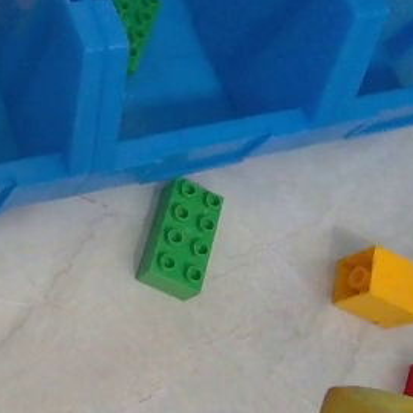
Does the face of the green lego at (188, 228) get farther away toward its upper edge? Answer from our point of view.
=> Yes
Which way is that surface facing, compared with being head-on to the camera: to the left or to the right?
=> Right
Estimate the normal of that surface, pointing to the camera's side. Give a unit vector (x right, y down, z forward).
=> x=0.46, y=-0.38, z=-0.80
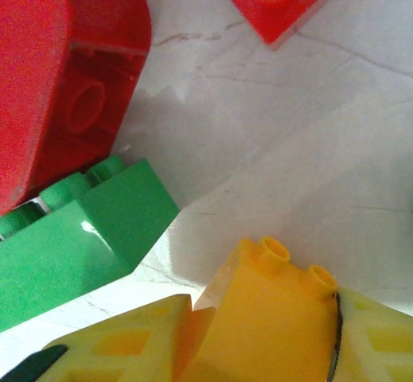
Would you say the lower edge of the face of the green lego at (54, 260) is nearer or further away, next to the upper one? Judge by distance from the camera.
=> Further away
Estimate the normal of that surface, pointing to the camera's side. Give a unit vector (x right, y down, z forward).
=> x=-0.23, y=0.36, z=-0.91
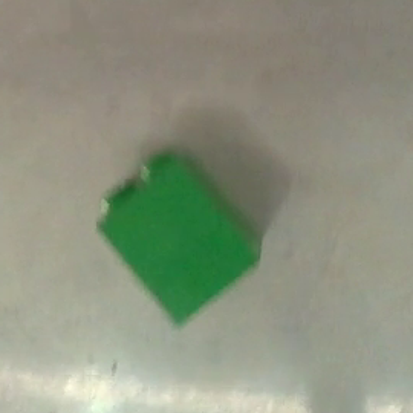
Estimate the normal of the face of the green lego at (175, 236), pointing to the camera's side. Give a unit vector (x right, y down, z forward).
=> x=-0.08, y=0.13, z=-0.99
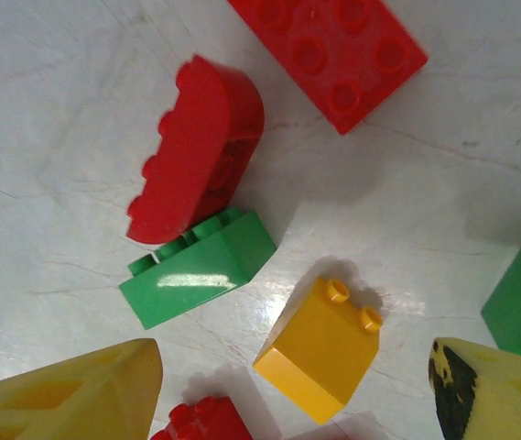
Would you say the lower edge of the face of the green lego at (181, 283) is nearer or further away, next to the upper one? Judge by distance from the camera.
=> Further away
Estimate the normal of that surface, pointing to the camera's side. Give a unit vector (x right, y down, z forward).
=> x=-0.33, y=0.24, z=-0.91
